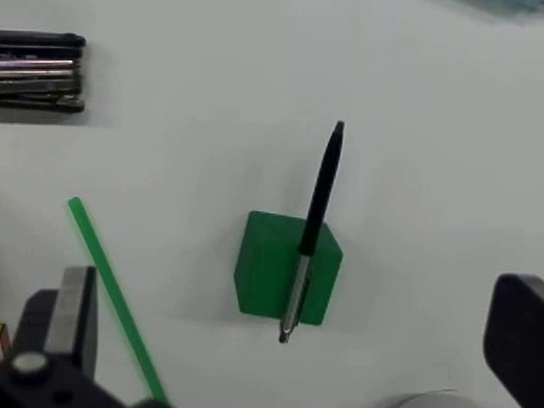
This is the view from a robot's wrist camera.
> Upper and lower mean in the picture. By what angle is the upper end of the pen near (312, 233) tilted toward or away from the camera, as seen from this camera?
18° toward the camera
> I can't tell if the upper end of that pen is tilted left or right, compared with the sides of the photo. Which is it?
Right
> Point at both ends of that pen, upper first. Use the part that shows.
(339, 121) and (284, 343)
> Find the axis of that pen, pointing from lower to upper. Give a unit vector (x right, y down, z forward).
[0.20, -0.94, -0.27]
